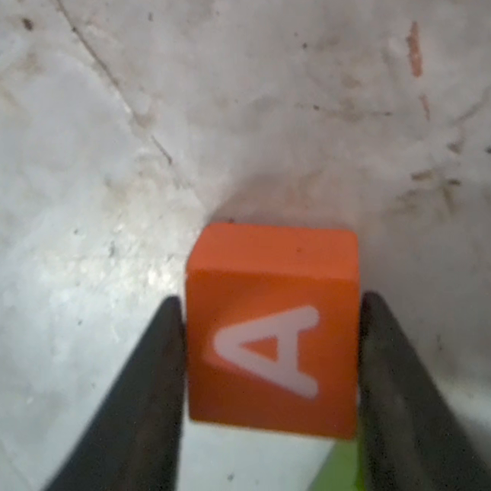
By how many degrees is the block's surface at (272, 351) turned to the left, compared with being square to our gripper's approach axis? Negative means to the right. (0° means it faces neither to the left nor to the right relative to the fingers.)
6
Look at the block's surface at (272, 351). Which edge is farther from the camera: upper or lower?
The lower edge
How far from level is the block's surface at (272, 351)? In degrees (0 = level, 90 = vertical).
3 degrees
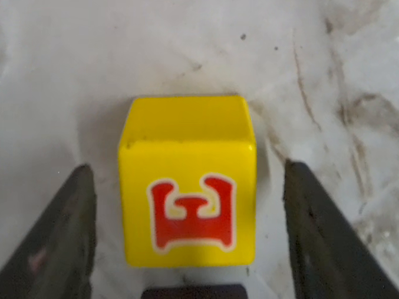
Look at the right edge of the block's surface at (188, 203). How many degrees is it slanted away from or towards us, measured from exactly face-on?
Towards us by 1 degree
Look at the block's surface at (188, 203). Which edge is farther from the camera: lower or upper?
The lower edge
